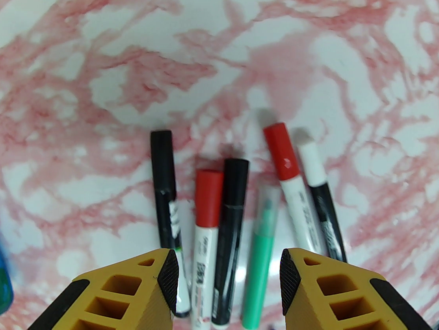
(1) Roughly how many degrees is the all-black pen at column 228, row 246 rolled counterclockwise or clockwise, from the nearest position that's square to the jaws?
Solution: 7 degrees CW.
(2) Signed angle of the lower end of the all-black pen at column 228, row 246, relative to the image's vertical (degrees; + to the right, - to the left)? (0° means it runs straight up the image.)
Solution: -7
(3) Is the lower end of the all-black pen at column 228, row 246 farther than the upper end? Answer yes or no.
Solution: Yes.
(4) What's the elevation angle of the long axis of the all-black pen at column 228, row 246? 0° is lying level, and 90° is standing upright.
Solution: 1 degree.
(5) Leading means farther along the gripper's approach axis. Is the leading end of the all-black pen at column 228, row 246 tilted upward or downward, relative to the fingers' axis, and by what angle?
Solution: 61 degrees up.
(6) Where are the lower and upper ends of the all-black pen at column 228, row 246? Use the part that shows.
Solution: column 217, row 329 and column 238, row 158
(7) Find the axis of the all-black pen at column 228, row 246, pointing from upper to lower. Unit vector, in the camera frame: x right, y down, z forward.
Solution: [-0.10, 0.99, 0.10]
